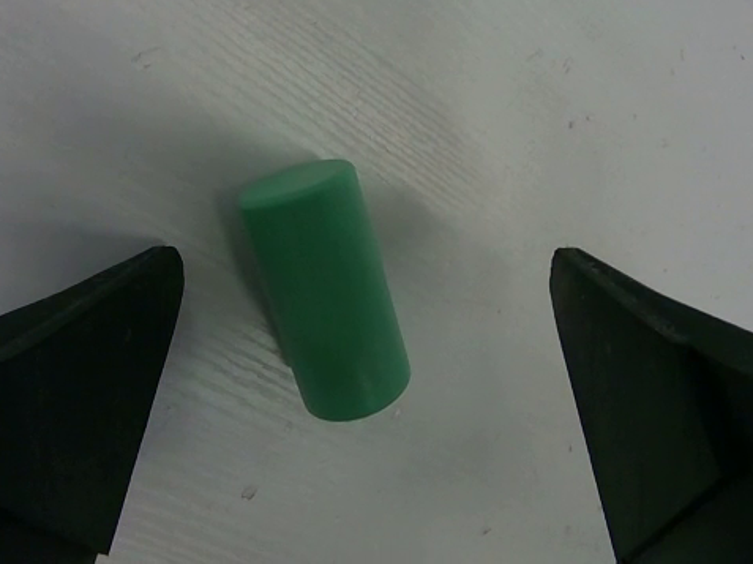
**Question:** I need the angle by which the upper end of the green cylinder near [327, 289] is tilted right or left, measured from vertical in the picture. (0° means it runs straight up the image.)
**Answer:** left by 17 degrees

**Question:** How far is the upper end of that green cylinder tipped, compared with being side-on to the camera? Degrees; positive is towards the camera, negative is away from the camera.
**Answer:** 25

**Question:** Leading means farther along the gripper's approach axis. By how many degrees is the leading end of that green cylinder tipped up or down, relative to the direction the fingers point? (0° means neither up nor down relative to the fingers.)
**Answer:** up by 58 degrees

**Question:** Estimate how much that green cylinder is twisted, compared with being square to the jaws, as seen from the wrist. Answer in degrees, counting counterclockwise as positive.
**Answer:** 17

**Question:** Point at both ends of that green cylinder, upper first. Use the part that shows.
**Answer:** [290, 168] and [366, 416]

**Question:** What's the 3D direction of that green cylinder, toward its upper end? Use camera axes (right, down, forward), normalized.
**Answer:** (-0.25, -0.88, -0.41)

